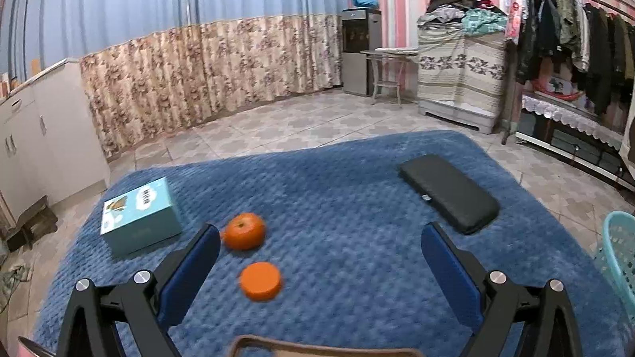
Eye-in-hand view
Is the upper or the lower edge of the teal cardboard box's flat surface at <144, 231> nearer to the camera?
Upper
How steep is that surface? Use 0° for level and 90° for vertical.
90°
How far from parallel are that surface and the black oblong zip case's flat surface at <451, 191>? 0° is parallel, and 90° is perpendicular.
89°
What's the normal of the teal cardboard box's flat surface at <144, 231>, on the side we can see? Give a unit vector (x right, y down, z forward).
x=0.57, y=0.43, z=-0.70
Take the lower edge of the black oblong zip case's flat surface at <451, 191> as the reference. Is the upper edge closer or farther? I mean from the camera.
Farther
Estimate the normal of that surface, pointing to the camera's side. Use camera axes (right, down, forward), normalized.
x=-0.10, y=-0.79, z=-0.60
